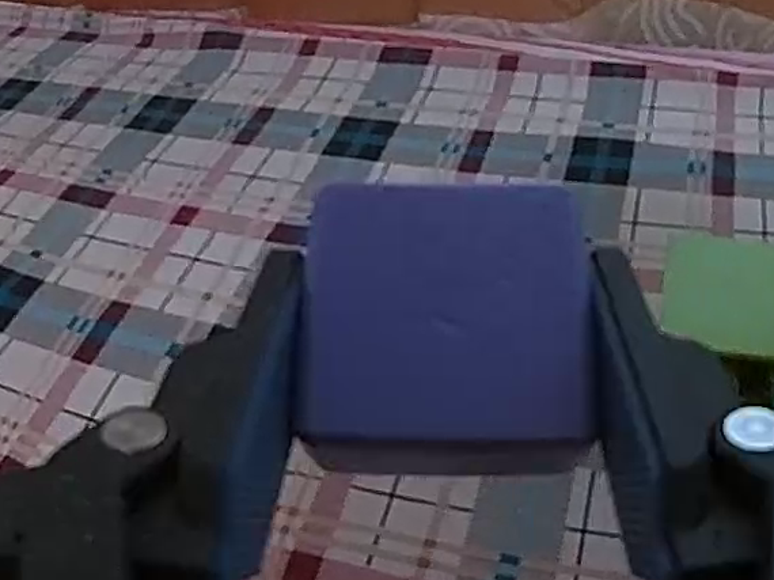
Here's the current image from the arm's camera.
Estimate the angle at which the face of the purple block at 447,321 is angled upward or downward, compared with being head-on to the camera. 23 deg up
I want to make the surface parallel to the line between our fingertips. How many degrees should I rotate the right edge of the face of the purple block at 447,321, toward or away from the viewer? turn it 5 deg away from the viewer
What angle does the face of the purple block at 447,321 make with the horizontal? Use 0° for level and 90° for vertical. 19 deg
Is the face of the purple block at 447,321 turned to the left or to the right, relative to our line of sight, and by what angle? 4 deg left
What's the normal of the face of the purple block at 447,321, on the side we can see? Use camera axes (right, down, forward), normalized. x=-0.13, y=-0.43, z=-0.89
